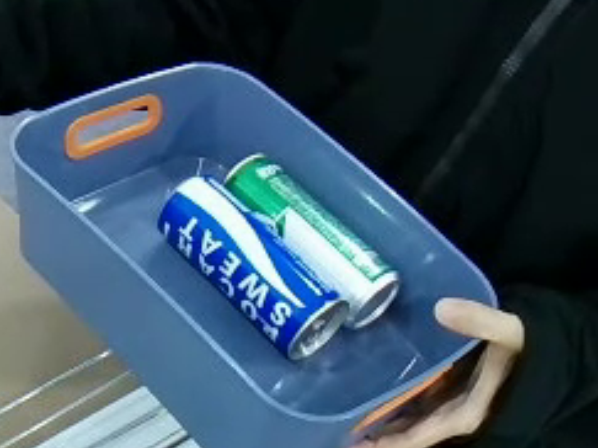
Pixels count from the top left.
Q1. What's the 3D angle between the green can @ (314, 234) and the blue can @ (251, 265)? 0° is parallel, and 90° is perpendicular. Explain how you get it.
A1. Ends: right (391, 304); left (234, 166)
Axis, left to right (right, down, forward): (0.69, 0.61, -0.39)
Other ends: right (328, 340); left (171, 193)
Other axis, left to right: (0.68, 0.62, -0.38)
Result: 1 degree

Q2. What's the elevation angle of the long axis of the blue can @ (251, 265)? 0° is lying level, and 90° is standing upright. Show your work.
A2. Ends: right (328, 340); left (171, 193)
Axis, left to right (right, down, forward): (0.68, 0.62, -0.38)
Up: (0.24, -0.73, -0.64)
Result: 2 degrees

